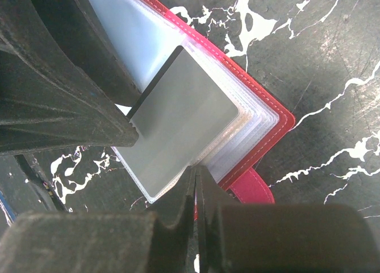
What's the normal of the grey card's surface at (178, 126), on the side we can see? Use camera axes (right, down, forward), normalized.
[-0.50, 0.15, -0.85]

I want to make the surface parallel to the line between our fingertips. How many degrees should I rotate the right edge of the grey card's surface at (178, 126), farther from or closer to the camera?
turn it 29° farther from the camera

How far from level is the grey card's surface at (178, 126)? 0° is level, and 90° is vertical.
4°

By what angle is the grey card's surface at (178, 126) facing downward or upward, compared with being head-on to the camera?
8° downward

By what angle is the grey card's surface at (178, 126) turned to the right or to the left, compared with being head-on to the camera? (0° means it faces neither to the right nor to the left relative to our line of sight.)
33° to the left

